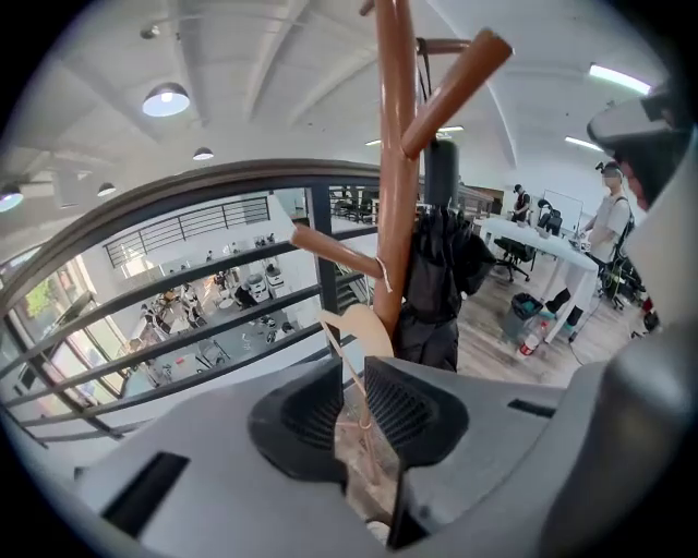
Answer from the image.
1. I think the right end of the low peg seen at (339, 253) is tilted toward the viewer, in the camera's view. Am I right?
No.
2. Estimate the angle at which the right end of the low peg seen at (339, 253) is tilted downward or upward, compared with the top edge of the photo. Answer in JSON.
{"direction": "down", "degrees": 24}
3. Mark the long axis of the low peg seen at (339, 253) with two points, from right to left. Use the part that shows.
(384, 274) and (293, 232)
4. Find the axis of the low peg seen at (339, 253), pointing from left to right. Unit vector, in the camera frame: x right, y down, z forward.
(0.82, 0.31, 0.48)
